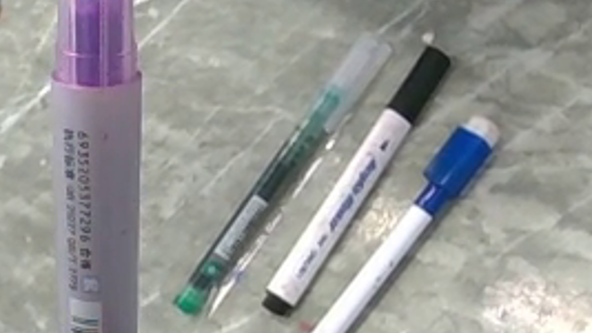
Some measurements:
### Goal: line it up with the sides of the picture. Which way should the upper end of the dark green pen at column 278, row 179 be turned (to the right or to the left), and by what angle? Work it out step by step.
Ends: upper column 379, row 40; lower column 182, row 309
Result: turn it left by 36 degrees

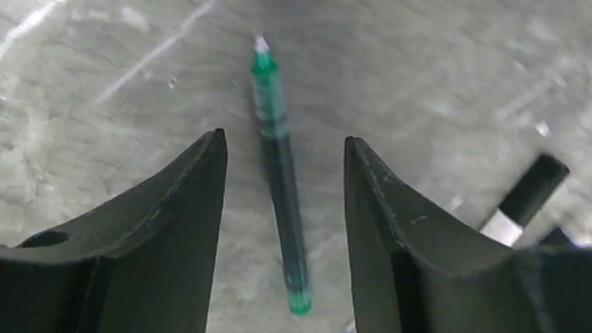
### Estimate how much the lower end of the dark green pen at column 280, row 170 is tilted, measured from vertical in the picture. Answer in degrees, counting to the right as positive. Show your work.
Ends: lower column 303, row 313; upper column 259, row 36
Result: 9

